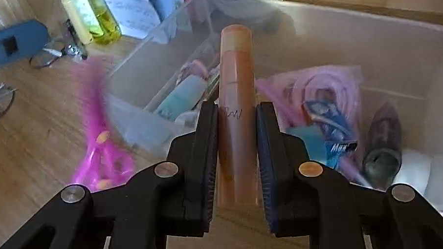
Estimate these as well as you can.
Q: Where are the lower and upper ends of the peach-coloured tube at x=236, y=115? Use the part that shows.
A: x=238, y=205 and x=234, y=25
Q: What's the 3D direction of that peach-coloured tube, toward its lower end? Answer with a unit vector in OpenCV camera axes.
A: [0.00, 0.94, -0.34]
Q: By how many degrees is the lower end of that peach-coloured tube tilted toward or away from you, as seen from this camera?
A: 24° toward me.
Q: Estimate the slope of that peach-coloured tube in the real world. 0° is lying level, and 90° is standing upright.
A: 17°.
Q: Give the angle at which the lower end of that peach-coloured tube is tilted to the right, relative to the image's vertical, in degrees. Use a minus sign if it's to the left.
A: 1
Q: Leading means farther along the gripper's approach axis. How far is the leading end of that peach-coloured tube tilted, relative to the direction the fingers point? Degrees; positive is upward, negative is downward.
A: 39
